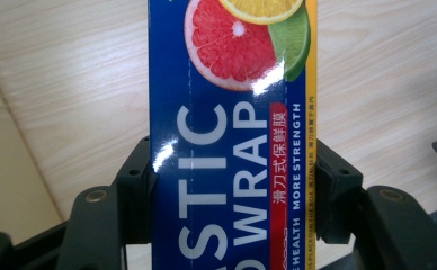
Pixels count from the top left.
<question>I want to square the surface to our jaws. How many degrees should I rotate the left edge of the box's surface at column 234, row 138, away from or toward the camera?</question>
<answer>turn it 2 degrees away from the camera</answer>
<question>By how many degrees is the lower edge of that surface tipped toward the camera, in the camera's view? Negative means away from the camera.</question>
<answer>-2</answer>
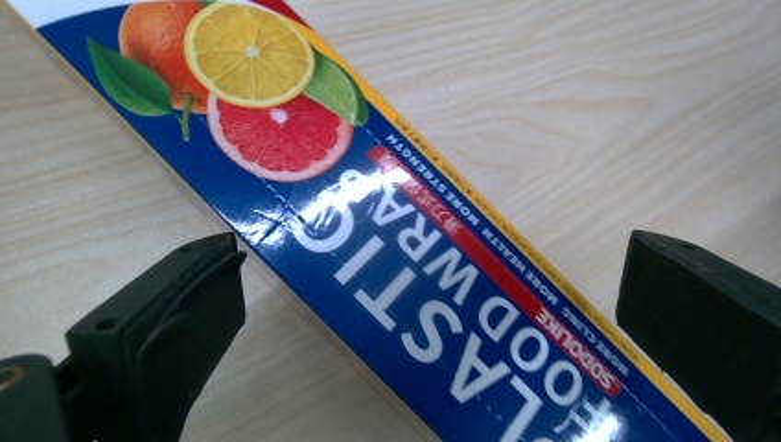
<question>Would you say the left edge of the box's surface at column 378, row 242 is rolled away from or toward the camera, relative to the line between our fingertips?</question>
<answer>toward the camera</answer>
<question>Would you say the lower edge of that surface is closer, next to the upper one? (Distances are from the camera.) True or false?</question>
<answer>true</answer>
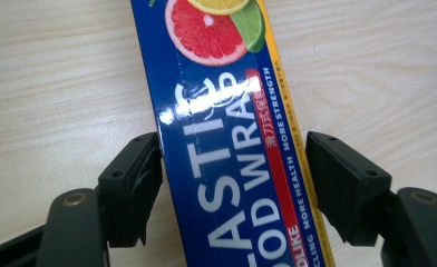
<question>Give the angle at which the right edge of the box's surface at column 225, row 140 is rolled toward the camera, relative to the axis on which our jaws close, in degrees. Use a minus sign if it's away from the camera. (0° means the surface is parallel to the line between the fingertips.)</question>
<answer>-7</answer>
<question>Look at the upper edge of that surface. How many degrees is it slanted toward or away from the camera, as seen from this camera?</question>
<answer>5 degrees away from the camera</answer>
